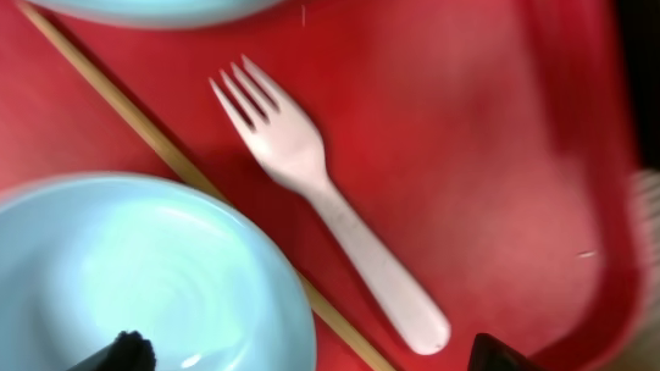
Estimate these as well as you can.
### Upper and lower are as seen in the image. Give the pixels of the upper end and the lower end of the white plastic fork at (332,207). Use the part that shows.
(227,66) and (439,350)

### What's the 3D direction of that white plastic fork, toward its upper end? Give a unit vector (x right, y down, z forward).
[-0.57, -0.78, -0.26]

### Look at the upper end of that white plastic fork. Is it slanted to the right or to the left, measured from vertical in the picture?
To the left.

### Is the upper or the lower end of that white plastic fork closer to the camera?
The upper end.

